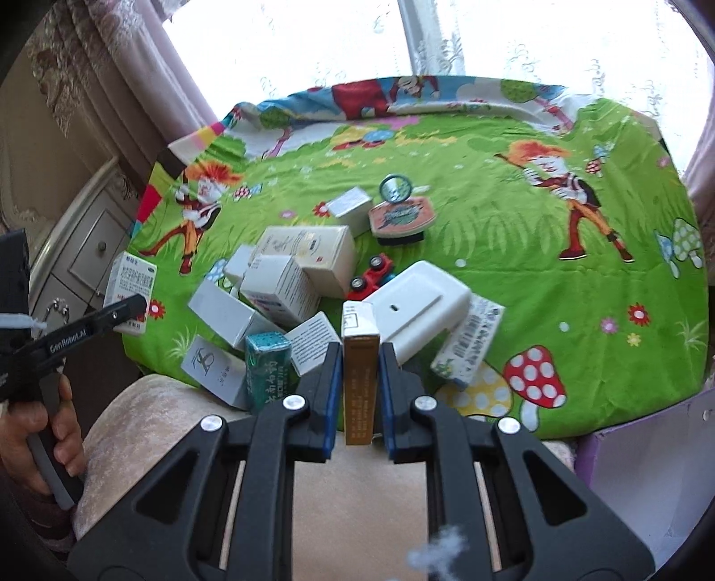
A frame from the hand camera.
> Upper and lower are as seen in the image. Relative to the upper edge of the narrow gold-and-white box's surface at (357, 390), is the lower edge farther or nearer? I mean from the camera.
Farther
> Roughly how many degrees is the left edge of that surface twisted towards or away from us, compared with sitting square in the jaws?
Towards by 3°
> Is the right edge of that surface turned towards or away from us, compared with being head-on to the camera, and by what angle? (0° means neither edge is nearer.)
Away by 4°
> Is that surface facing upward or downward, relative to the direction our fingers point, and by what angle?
Down by 7°
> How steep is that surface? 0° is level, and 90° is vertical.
59°
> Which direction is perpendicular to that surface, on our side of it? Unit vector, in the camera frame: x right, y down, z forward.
[0.04, 0.42, -0.91]
